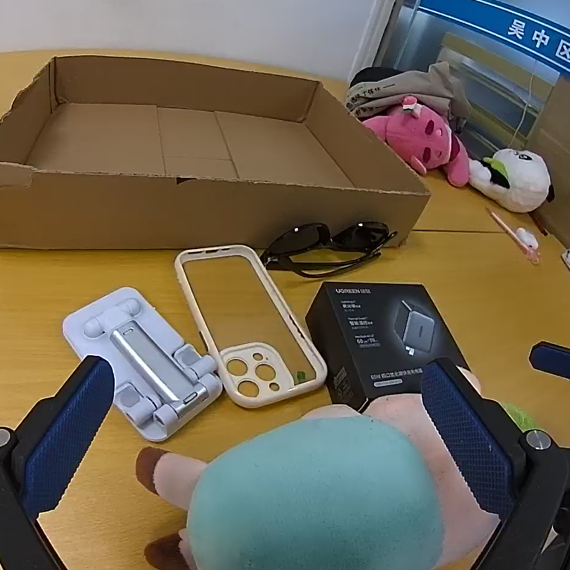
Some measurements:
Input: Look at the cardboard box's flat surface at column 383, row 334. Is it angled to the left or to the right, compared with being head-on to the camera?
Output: right
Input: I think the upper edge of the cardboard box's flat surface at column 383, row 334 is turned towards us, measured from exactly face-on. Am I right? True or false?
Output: false
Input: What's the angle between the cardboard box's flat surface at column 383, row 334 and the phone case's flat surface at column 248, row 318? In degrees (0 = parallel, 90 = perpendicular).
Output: 3 deg
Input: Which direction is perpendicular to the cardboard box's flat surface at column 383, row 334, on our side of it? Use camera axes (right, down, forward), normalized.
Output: [0.28, -0.68, -0.68]
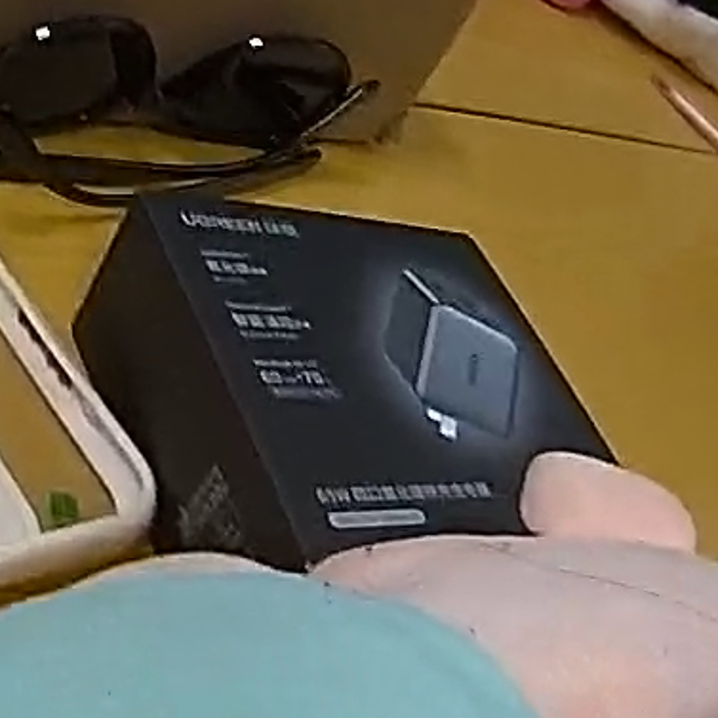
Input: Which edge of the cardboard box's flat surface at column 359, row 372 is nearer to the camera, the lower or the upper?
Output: lower
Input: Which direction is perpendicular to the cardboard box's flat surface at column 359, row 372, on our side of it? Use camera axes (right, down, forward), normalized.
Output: [0.49, -0.67, -0.56]
